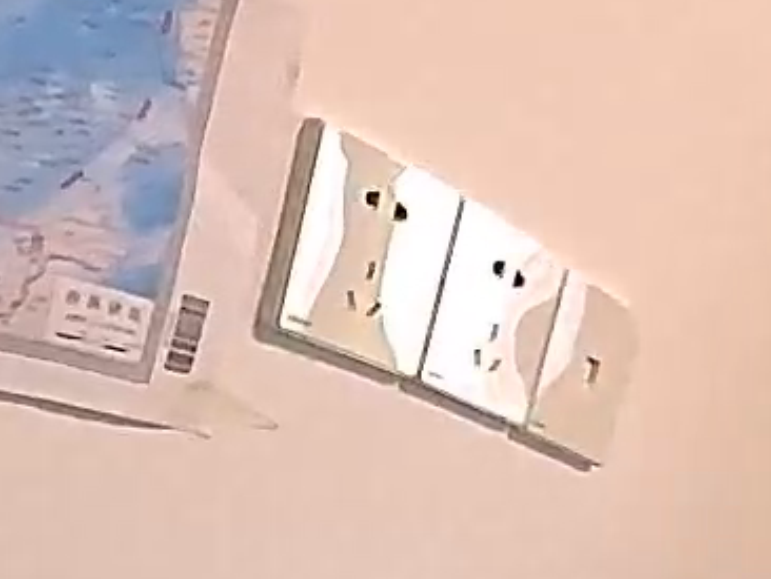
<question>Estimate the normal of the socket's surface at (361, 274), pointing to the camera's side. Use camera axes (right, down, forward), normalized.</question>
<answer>(0.75, 0.19, -0.64)</answer>
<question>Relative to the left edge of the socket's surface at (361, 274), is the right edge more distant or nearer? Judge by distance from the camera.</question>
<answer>More distant</answer>
